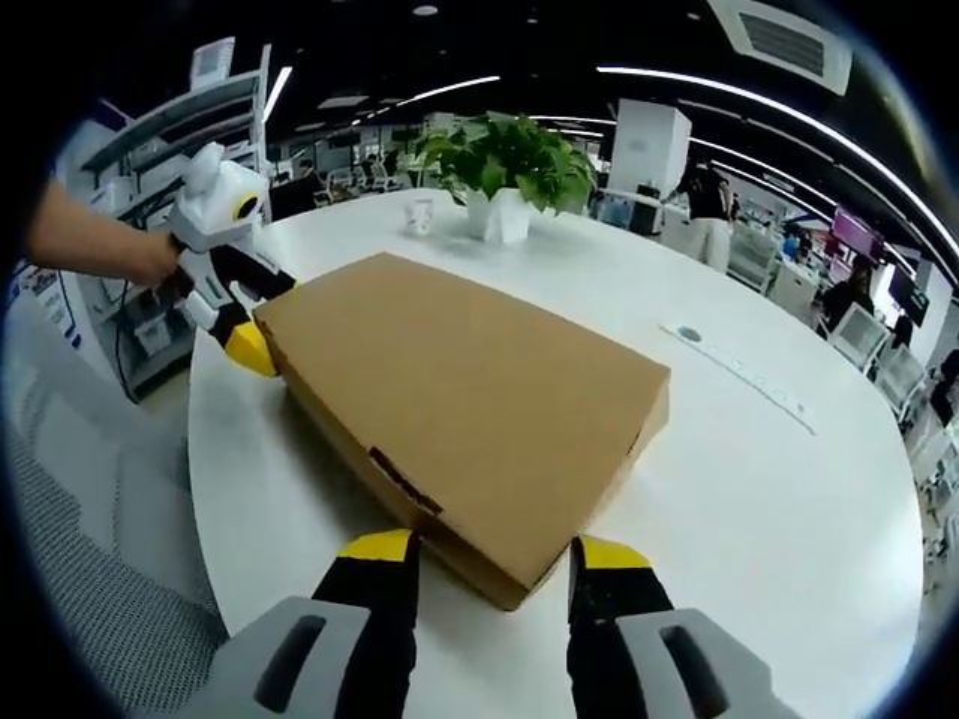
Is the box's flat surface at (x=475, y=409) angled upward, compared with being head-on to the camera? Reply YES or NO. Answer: YES
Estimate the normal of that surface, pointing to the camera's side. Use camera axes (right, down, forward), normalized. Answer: x=0.00, y=-0.80, z=-0.60
